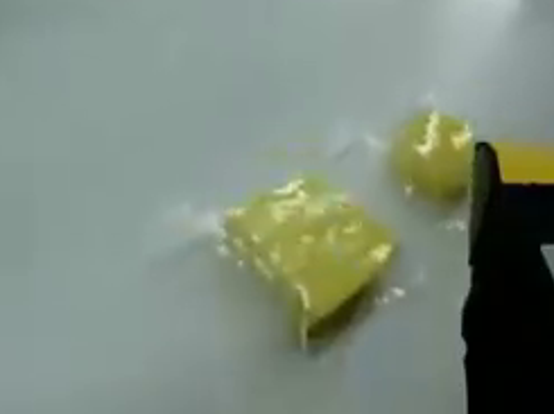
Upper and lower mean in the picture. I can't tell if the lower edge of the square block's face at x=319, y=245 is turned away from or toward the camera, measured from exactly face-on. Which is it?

Toward.

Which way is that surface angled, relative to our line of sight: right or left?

Right.

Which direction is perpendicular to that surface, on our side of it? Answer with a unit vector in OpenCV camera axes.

x=0.26, y=-0.59, z=-0.76

